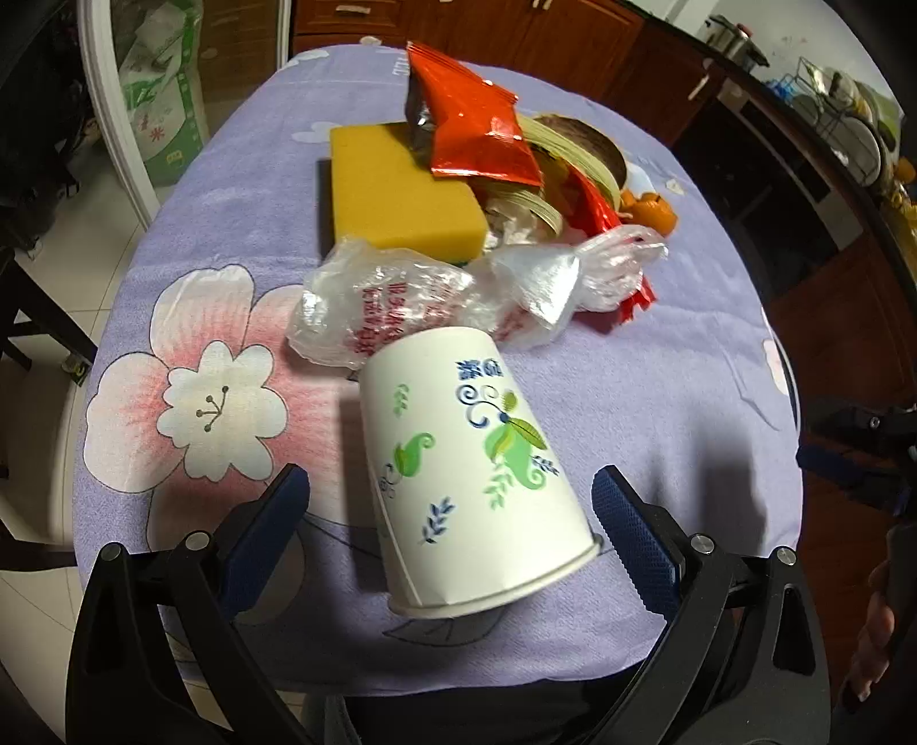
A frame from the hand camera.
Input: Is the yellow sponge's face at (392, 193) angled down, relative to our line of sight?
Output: no
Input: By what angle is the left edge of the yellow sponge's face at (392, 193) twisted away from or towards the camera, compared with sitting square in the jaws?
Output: towards by 7°
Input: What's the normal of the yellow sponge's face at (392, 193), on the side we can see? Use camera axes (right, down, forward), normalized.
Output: [0.16, -0.35, -0.92]
